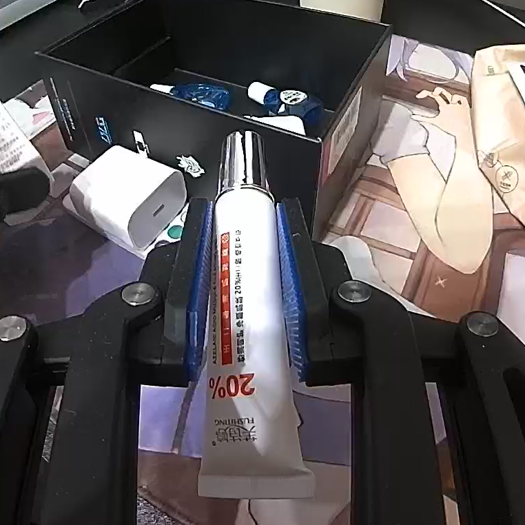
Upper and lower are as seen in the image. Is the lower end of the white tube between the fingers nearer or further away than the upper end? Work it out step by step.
Ends: lower (251, 501); upper (243, 133)
Axis, upper to lower (right, down, forward): (0.04, 0.88, -0.48)
Result: nearer
